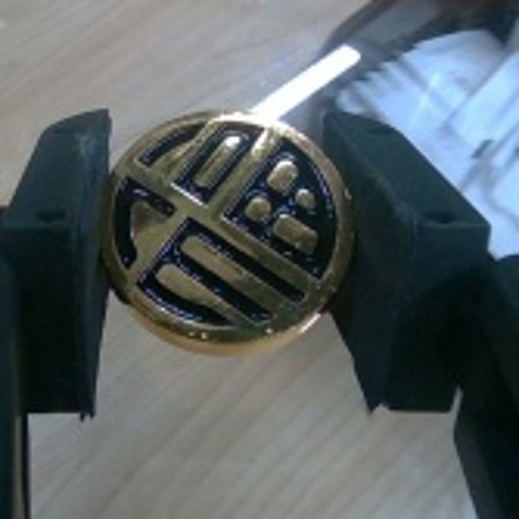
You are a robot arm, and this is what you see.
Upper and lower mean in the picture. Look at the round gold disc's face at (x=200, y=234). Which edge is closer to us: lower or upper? lower
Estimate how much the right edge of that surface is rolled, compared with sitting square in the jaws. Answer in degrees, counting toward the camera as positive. 4
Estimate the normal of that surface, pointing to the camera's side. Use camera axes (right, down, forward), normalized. [0.08, -0.32, -0.95]
